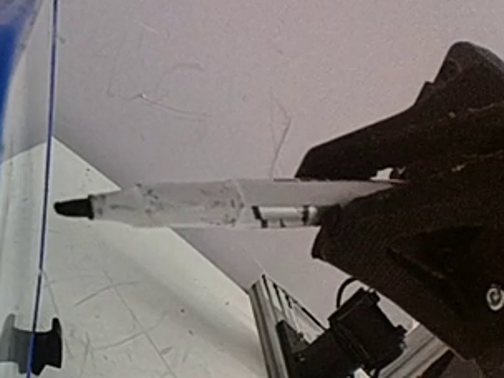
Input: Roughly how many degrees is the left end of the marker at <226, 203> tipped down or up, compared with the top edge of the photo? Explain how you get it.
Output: Ends: left <55, 213>; right <397, 197>
Result: 3 deg down
